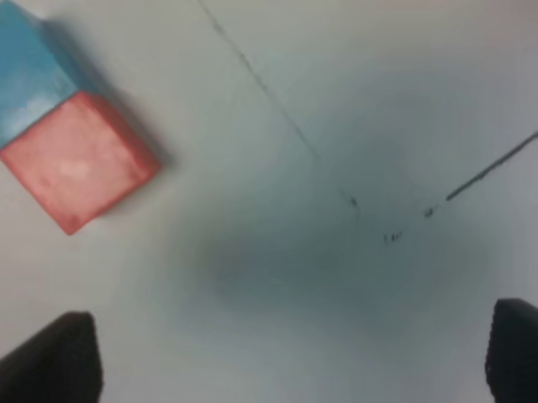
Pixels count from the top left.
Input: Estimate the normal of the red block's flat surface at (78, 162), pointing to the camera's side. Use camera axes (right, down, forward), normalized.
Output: [0.15, 0.14, -0.98]
